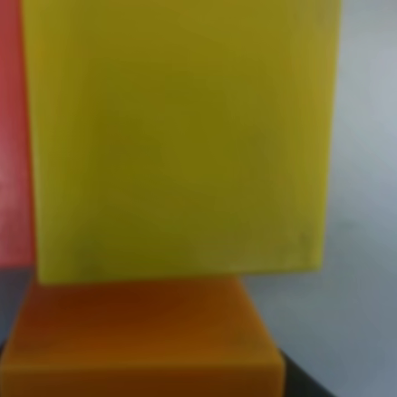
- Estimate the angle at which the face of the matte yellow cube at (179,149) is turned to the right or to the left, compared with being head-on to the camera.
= 8° to the right
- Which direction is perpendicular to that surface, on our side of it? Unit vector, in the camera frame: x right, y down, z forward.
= (0.17, 0.14, -0.97)
